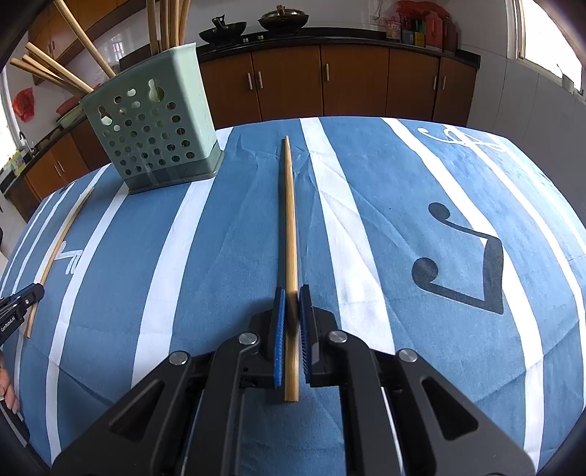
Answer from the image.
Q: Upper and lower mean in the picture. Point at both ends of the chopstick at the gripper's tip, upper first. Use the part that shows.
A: <288, 136> and <294, 401>
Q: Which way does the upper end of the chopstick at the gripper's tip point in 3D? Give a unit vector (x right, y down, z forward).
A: (-0.02, -0.77, 0.64)
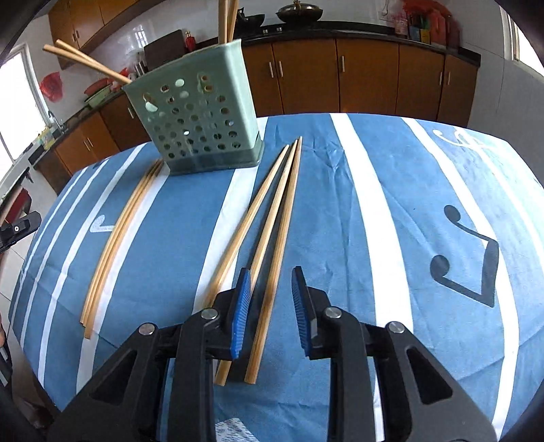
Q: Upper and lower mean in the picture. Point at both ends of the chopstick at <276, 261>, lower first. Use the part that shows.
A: <249, 383> and <301, 137>
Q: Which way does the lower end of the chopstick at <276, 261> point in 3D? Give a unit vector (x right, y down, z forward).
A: (-0.20, 0.79, -0.59)
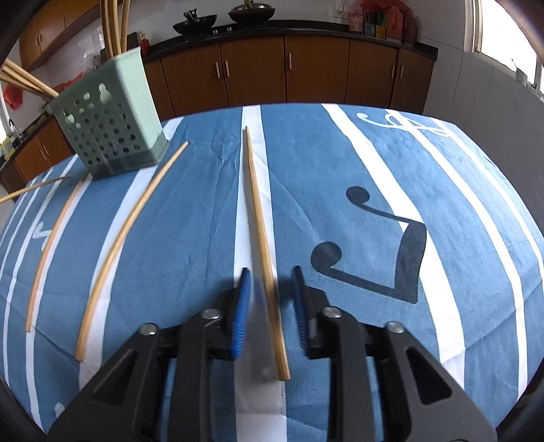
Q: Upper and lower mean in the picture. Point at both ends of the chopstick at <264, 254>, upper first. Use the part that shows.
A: <246, 126> and <285, 380>
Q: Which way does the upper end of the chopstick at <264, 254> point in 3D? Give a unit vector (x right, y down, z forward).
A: (-0.15, -0.76, 0.63)
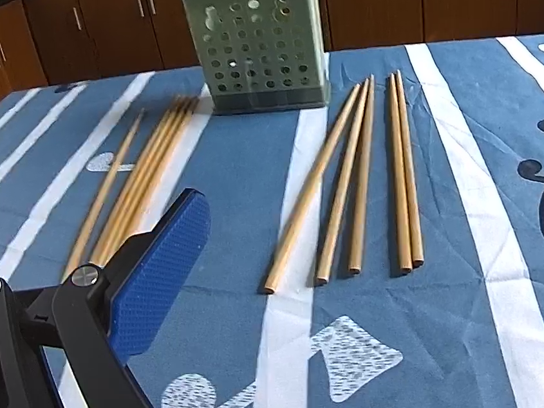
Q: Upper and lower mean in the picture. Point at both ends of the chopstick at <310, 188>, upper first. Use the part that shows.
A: <357, 83> and <265, 292>
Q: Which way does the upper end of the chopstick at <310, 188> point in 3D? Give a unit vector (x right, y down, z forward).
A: (0.37, -0.71, 0.60)
